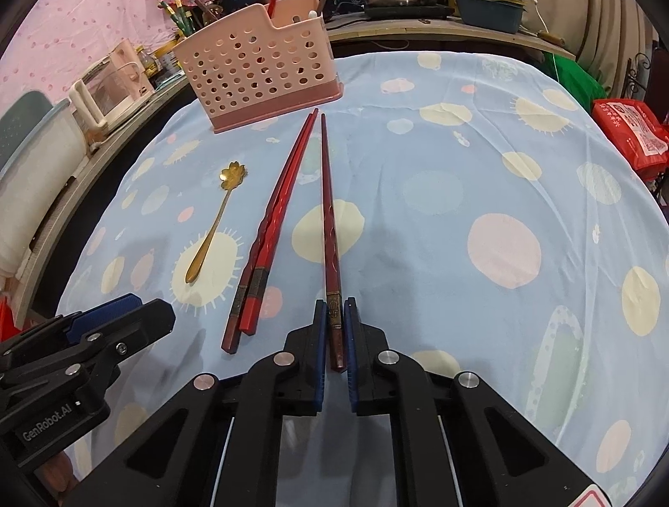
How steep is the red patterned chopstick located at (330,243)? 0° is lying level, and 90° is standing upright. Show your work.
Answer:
Ends: lower (338,372); upper (323,113)
Axis, upper to lower (right, down, forward): [0.06, 0.82, -0.56]
Up: [-0.24, -0.53, -0.82]
Result: 1°
